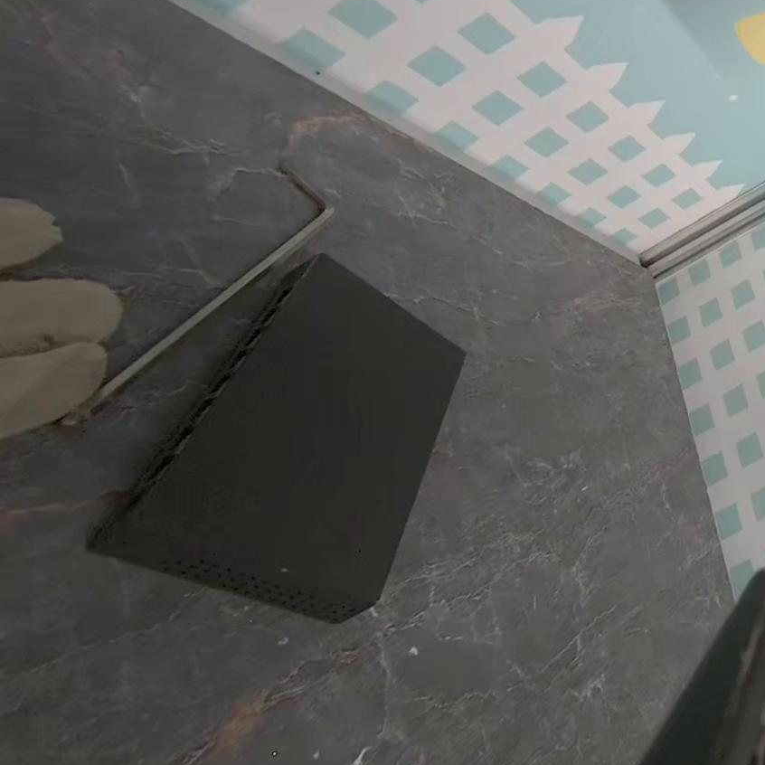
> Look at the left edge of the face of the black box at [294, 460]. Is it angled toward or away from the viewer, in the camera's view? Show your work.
Normal (right, down, forward): x=0.60, y=-0.39, z=-0.70
Result: toward
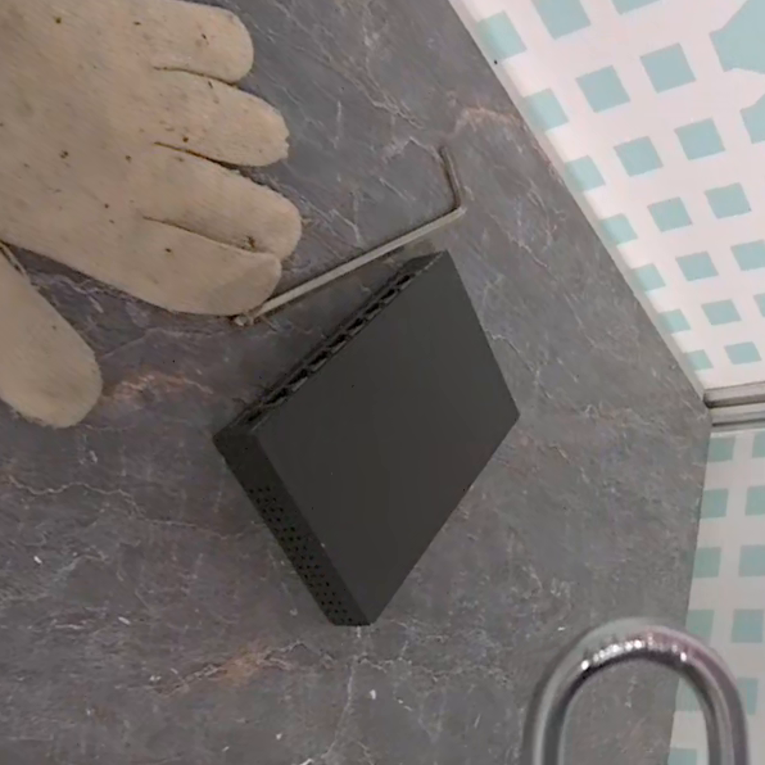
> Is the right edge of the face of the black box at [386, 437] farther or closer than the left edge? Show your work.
Normal (right, down, forward): x=0.72, y=-0.13, z=-0.68
Result: farther
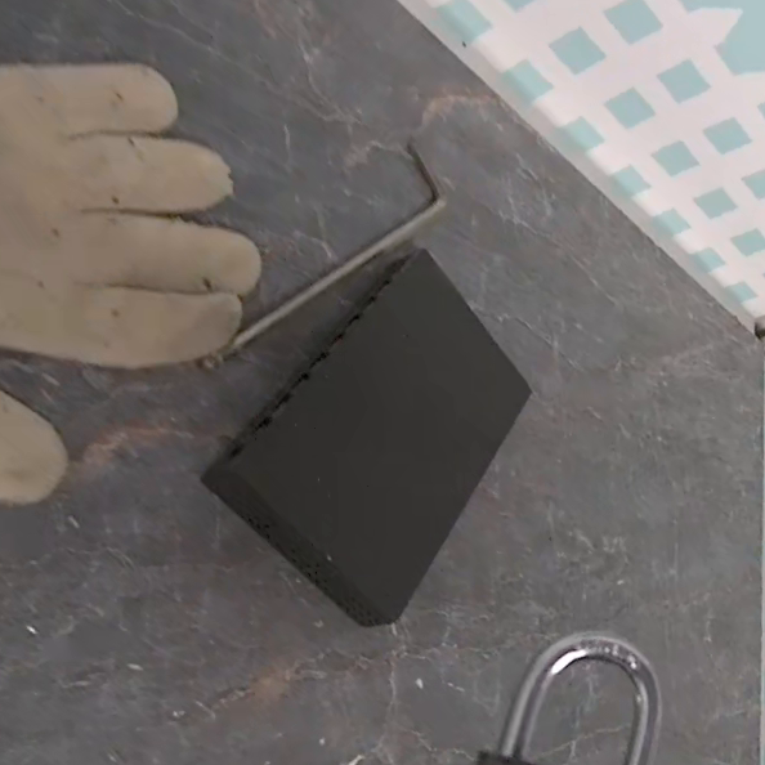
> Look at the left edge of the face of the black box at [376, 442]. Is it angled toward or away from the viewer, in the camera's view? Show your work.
Normal (right, down, forward): x=0.60, y=-0.24, z=-0.77
Result: toward
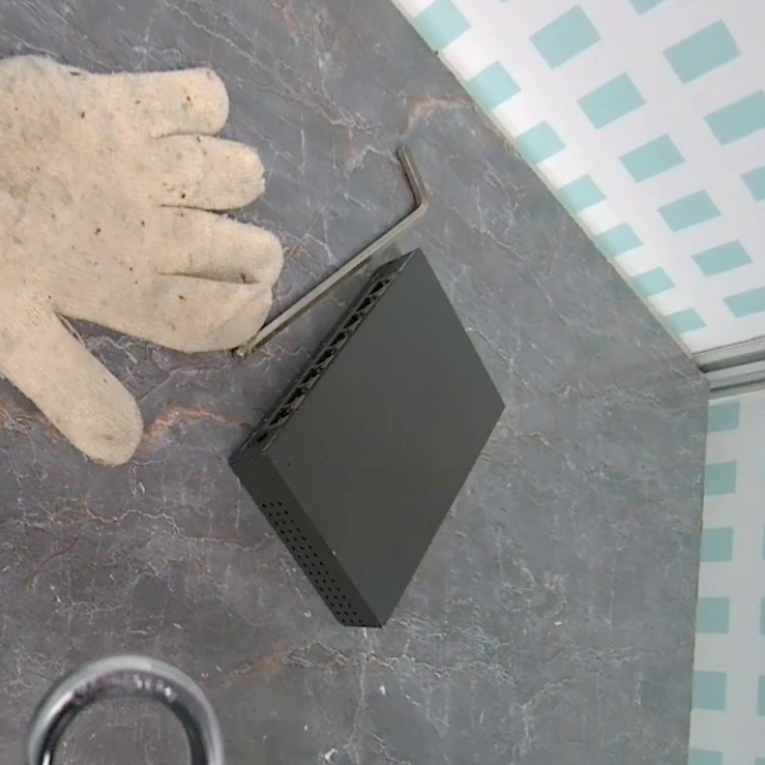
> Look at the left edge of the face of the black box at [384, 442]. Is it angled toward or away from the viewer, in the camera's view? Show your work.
Normal (right, down, forward): x=0.77, y=-0.21, z=-0.60
Result: toward
